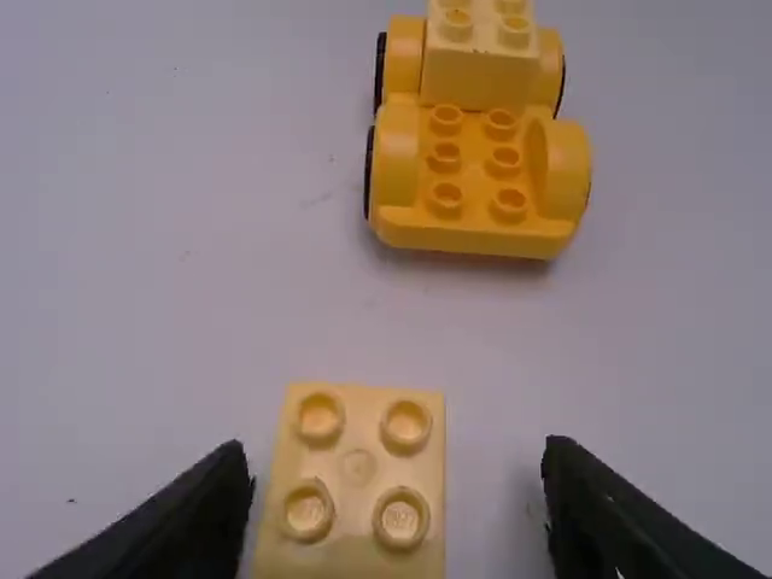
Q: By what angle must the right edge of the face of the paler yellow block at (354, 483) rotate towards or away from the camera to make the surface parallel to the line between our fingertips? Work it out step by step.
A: Normal (right, down, forward): (0.02, -0.51, -0.86)
Line between the fingertips: (1.00, -0.01, -0.03)
Result: turn it 3 degrees towards the camera
